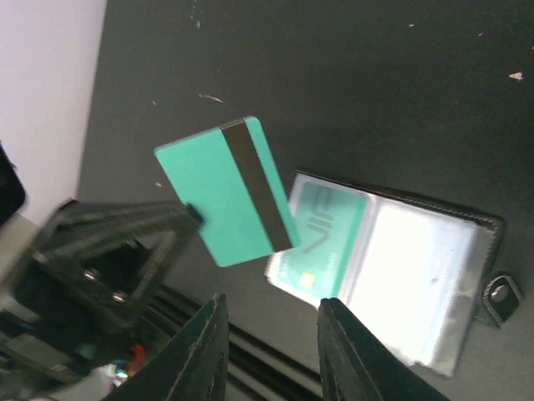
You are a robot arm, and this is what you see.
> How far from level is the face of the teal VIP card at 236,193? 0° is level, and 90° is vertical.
52 degrees.
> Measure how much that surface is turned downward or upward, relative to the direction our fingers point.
5 degrees downward.
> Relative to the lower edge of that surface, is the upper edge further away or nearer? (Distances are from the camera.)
Nearer.
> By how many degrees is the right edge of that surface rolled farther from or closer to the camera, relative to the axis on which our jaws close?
2 degrees farther from the camera.
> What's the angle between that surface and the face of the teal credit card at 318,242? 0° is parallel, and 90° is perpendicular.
50 degrees.
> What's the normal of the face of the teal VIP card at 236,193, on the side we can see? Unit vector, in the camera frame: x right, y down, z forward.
[0.03, 0.51, -0.86]
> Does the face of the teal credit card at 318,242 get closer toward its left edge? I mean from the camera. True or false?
False.
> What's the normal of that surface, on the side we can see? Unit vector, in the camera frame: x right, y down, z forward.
[-0.59, -0.07, -0.81]
